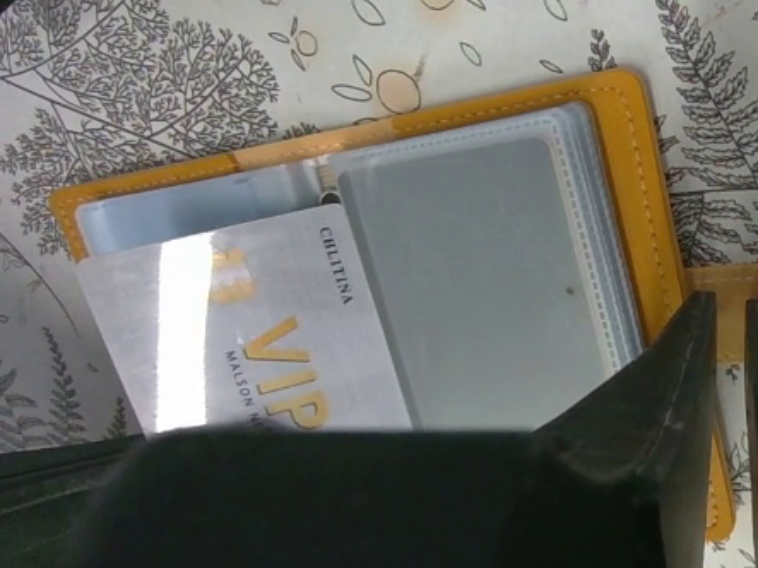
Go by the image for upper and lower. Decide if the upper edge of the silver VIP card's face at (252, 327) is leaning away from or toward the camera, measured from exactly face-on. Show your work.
Normal (right, down, forward): (-0.29, 0.26, -0.92)
Result: Toward the camera
